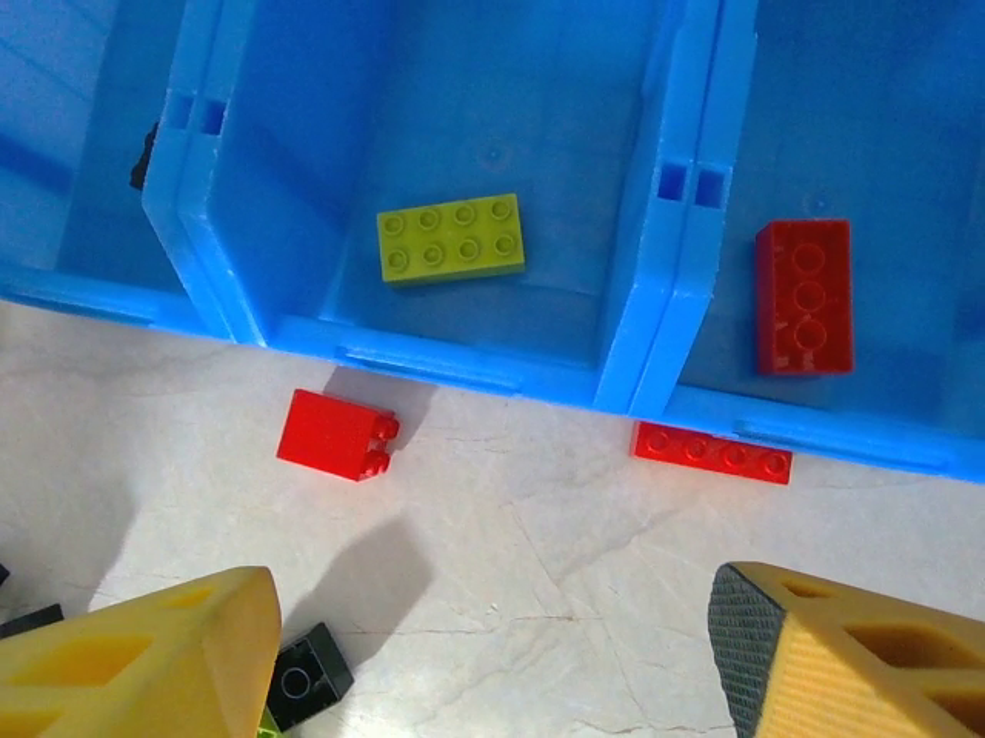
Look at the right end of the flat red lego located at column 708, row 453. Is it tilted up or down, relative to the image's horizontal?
down
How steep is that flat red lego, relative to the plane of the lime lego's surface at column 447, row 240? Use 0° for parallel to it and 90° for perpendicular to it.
0°
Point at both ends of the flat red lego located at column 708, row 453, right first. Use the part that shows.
column 790, row 469 and column 632, row 438
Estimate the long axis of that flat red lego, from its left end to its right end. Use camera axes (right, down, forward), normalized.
[0.98, 0.19, -0.10]
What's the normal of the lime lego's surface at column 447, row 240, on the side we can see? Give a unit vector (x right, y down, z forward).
[-0.09, -0.05, -0.99]
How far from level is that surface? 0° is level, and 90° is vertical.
1°
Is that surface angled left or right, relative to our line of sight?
left
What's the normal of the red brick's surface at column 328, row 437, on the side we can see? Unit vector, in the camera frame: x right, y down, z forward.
[-0.09, -0.08, -0.99]
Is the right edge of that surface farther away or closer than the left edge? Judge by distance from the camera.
closer
